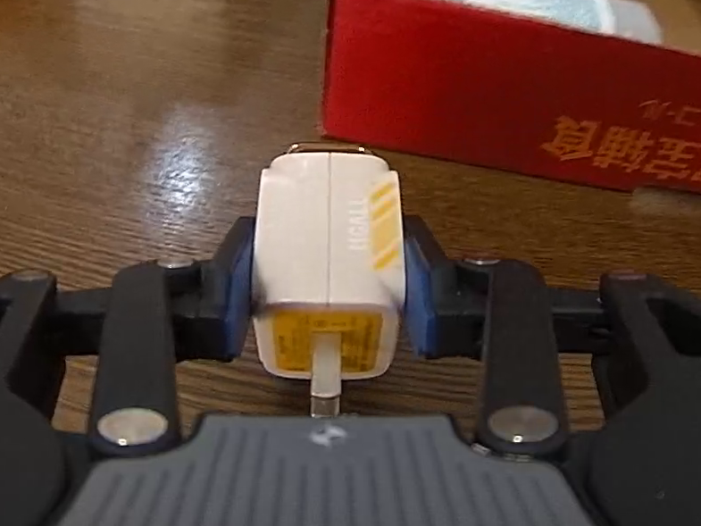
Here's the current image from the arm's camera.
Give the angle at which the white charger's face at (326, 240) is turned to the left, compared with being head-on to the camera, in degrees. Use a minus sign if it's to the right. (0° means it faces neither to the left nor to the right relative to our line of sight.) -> 0
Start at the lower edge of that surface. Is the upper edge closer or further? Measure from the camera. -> Further
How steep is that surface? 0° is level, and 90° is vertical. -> 6°
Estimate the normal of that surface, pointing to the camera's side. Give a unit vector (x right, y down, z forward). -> (0.02, -0.57, -0.82)
